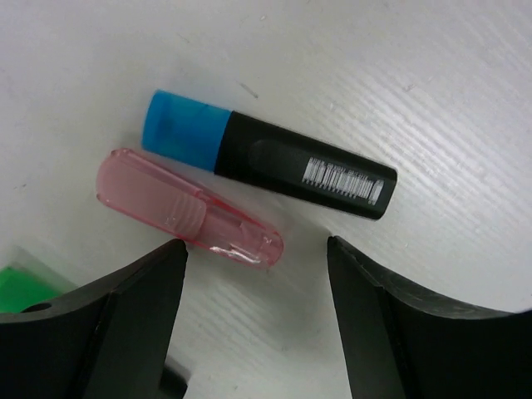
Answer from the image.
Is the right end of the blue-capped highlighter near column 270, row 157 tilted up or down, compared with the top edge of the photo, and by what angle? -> 18° down
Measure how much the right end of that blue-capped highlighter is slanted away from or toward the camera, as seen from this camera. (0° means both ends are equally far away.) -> 2° away
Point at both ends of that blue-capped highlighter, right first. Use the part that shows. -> column 391, row 196 and column 146, row 117
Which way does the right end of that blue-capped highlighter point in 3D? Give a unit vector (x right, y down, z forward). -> x=0.95, y=0.30, z=0.05
